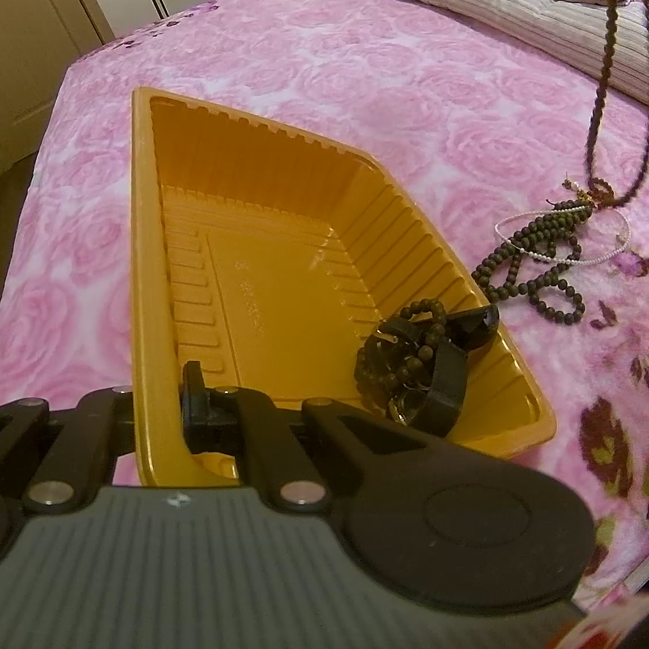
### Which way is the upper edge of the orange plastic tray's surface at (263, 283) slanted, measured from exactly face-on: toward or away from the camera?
Away.

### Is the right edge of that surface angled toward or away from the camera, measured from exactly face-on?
Away.

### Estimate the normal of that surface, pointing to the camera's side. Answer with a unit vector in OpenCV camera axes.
x=0.50, y=-0.62, z=-0.61

